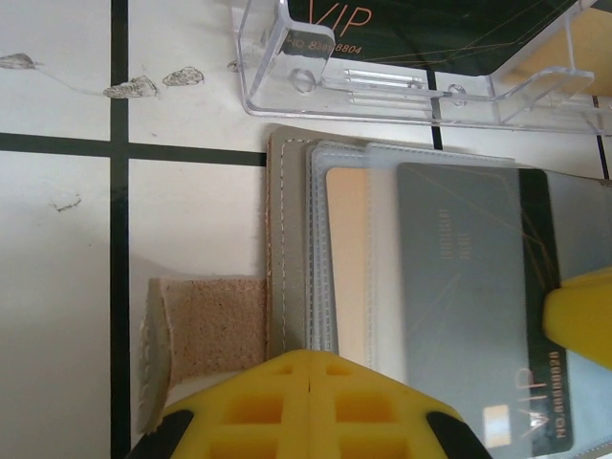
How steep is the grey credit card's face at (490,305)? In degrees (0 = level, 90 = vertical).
7°
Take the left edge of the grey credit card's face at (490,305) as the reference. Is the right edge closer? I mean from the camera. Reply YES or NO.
NO
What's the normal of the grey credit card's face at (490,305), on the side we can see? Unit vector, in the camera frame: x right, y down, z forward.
(0.29, -0.12, -0.95)
